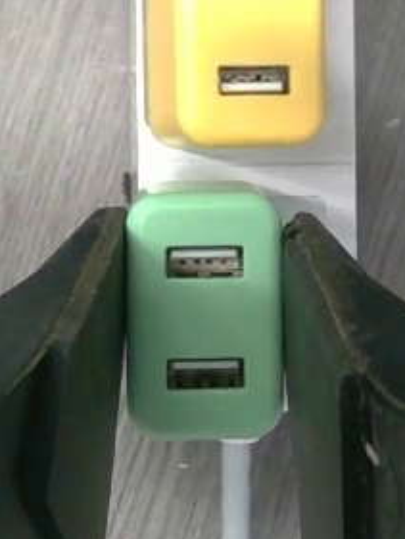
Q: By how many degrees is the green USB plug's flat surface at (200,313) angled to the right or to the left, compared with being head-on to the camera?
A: 3 deg to the right
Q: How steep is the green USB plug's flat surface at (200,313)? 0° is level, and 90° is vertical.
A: 6 deg
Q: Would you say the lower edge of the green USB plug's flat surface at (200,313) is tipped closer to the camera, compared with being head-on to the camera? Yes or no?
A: No
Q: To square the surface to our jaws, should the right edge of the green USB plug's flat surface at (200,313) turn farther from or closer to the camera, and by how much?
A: Turn it 4 deg closer to the camera
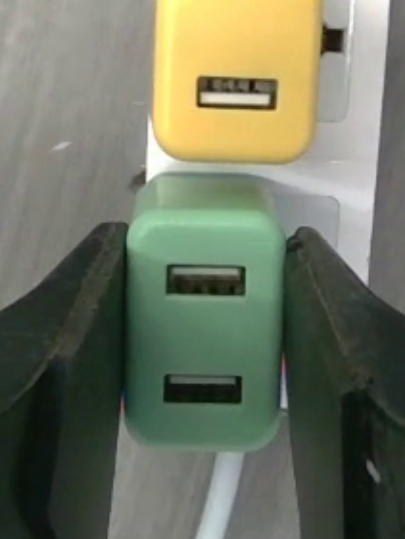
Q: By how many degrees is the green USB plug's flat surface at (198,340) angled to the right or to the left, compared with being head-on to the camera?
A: 1 deg to the right
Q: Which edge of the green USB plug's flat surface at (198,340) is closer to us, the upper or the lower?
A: The upper edge
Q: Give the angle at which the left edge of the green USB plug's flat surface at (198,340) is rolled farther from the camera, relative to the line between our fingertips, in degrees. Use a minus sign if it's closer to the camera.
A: -2
